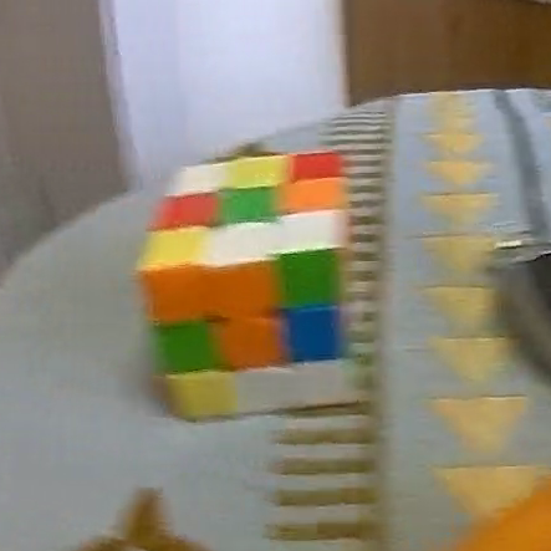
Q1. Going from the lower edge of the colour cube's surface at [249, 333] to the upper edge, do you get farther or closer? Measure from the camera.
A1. closer

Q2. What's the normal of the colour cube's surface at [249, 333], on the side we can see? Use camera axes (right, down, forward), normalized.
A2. [-0.06, 0.59, -0.81]

